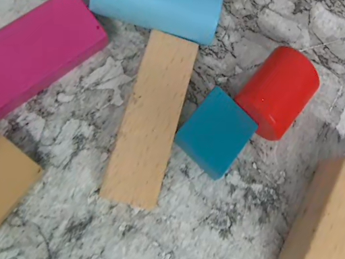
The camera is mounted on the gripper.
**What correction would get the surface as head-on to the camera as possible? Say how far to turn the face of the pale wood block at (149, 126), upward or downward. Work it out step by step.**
Normal (right, down, forward): x=0.14, y=-0.14, z=-0.98
Result: turn it 9° down

